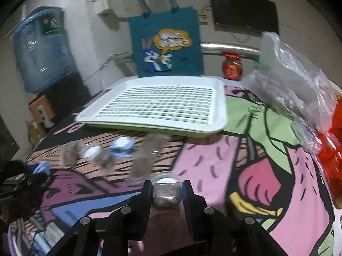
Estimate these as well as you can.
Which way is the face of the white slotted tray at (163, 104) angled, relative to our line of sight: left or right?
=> left
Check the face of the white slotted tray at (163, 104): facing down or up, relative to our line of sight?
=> up
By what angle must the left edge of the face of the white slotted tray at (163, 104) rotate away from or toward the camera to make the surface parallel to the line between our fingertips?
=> turn it toward the camera by 7 degrees
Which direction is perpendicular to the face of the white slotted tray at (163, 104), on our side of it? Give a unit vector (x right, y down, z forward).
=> (-0.10, -0.80, -0.59)
